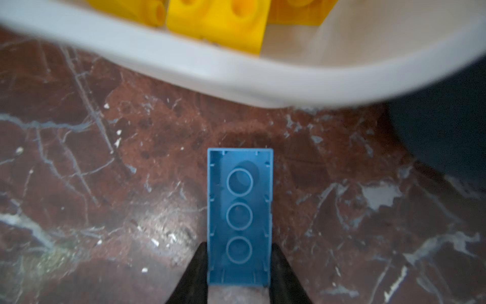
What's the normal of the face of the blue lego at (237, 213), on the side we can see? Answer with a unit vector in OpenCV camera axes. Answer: x=-0.05, y=0.03, z=-1.00
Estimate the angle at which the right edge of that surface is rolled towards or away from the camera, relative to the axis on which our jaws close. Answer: Towards the camera by 6 deg
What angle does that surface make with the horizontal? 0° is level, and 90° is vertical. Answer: 4 deg
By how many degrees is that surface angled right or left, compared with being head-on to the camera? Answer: Left by 5 deg
